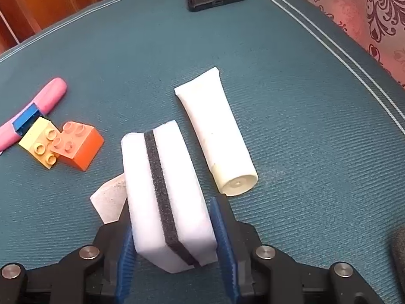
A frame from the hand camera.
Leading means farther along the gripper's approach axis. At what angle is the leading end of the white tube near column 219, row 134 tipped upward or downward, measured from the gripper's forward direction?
31° up
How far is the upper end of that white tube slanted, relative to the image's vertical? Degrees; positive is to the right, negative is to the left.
-21
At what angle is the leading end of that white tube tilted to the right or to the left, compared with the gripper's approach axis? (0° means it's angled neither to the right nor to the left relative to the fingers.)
11° left
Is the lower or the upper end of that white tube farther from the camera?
upper
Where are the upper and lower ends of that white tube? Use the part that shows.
column 195, row 75 and column 241, row 193
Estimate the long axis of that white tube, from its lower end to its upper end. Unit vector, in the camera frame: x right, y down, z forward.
[-0.24, -0.75, 0.61]
